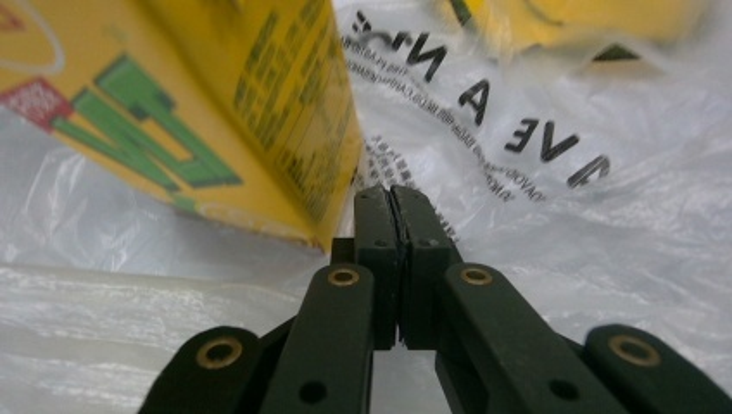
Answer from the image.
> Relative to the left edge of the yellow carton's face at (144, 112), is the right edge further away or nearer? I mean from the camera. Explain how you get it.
Normal (right, down, forward): x=-0.27, y=0.89, z=-0.38
Result: nearer
